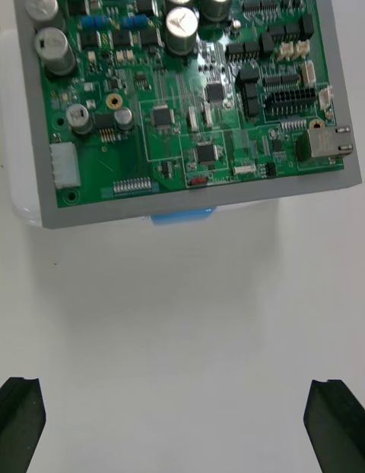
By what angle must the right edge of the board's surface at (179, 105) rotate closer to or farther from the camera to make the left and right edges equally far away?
turn it 2° closer to the camera
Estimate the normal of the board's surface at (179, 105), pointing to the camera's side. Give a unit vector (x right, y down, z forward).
x=0.05, y=-0.04, z=-1.00
